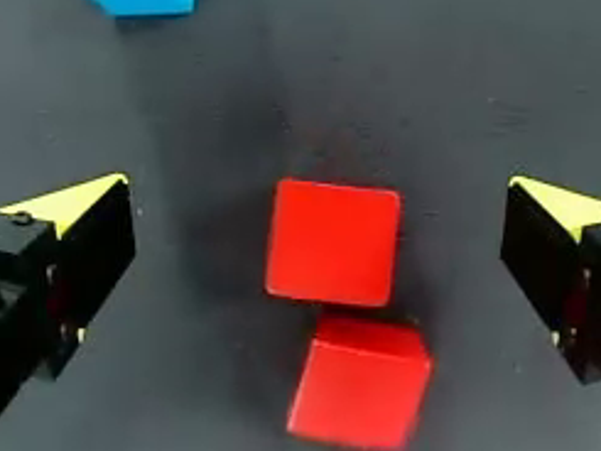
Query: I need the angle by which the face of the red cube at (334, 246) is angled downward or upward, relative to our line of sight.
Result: 6° downward
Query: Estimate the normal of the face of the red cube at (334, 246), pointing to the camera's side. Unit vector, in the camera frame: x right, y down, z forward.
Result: (-0.09, 0.07, -0.99)
